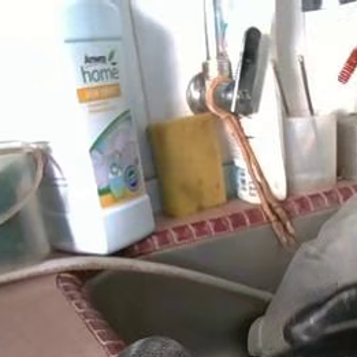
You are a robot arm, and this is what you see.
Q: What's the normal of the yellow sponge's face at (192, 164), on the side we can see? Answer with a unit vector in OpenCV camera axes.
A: (0.39, 0.05, -0.92)
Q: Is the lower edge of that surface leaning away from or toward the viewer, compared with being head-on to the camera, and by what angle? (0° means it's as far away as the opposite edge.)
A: 2 degrees away.
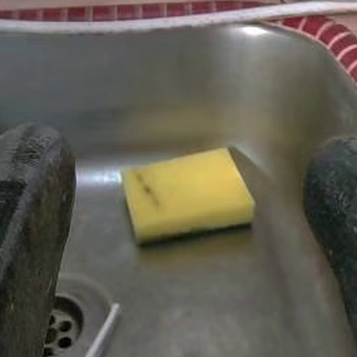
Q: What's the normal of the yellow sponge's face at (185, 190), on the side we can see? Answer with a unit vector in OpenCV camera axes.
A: (-0.02, -0.60, -0.80)
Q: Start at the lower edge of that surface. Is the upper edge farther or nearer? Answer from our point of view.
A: Farther.
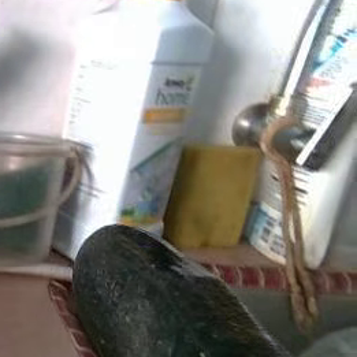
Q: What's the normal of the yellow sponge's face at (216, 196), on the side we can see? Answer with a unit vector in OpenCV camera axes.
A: (0.44, 0.27, -0.86)
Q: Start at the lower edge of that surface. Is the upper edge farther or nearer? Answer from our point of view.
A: Nearer.
